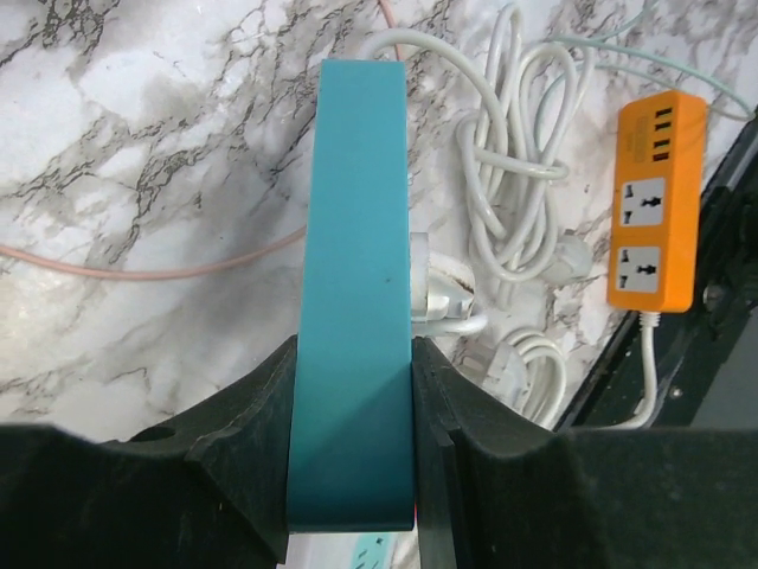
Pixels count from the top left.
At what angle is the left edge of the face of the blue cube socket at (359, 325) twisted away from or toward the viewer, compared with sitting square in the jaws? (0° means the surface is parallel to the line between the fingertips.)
0 deg
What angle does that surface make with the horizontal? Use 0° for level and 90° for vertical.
38 deg
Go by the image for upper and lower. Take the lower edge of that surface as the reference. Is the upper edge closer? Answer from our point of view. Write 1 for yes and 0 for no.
0
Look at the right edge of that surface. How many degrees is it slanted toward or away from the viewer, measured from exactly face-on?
toward the viewer by 3 deg
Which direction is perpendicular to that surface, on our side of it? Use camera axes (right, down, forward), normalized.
[-0.01, -0.40, -0.92]
